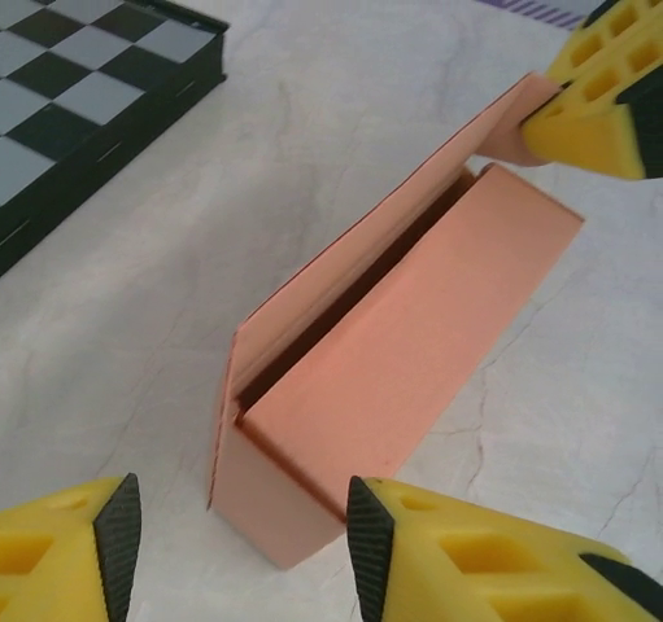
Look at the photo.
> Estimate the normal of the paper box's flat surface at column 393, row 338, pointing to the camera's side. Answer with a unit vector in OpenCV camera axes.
[0.28, -0.45, -0.85]
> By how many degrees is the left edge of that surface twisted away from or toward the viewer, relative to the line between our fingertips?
8° toward
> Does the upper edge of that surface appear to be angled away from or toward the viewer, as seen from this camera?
Away
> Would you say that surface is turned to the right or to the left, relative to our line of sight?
Right
